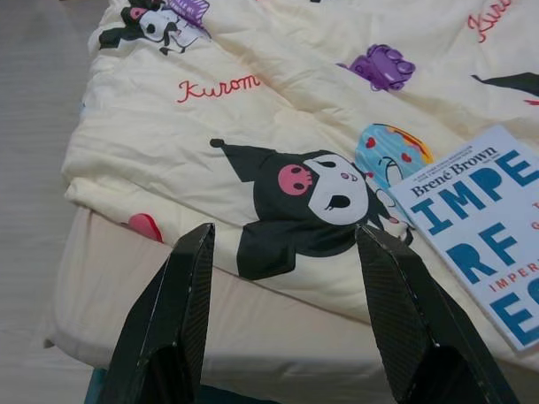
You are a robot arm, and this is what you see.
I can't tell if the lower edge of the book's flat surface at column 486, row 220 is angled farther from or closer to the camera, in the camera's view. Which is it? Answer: Closer
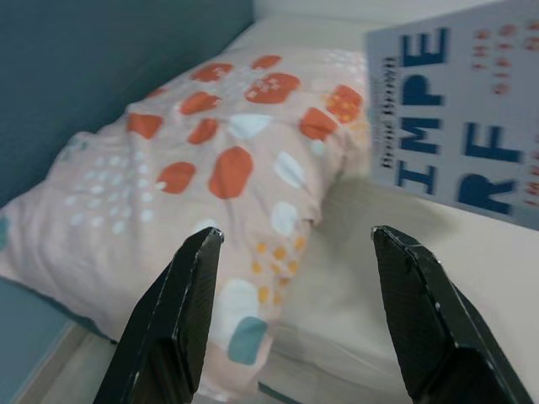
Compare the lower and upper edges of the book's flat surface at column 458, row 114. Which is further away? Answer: Lower
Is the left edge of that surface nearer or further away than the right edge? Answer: Further away
